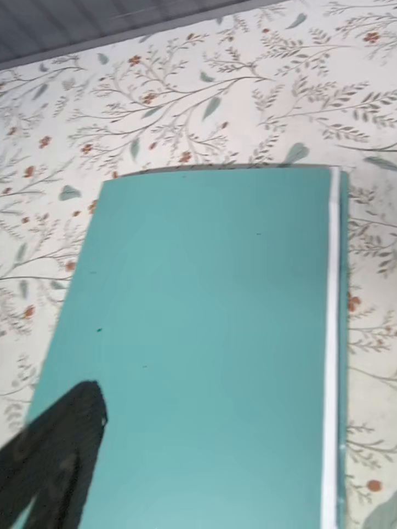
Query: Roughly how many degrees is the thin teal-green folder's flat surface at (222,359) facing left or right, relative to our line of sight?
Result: Left by 25 degrees.
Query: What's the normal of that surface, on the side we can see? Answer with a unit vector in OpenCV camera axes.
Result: [-0.48, -0.29, -0.83]
